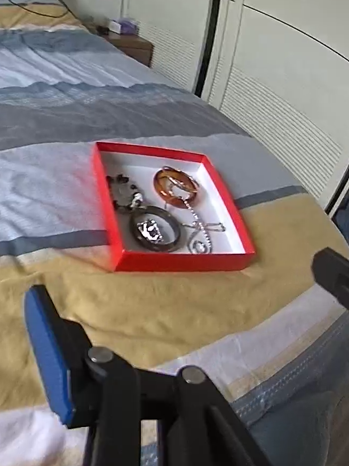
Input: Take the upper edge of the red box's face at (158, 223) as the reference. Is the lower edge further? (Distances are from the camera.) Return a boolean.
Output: false
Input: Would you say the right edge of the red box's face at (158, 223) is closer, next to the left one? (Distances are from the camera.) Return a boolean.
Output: false
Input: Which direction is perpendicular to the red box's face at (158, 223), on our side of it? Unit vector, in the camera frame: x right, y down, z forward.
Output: (0.42, -0.64, -0.64)
